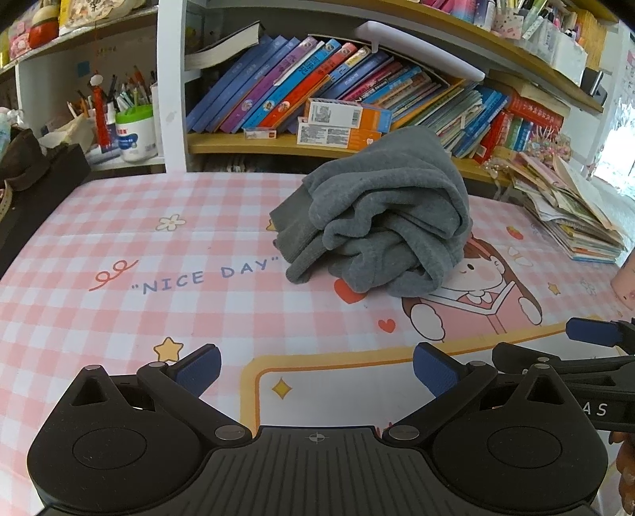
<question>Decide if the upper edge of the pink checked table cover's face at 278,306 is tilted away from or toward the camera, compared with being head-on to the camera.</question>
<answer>away</answer>
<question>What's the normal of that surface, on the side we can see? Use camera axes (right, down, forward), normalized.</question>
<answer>[0.12, -0.76, -0.64]</answer>
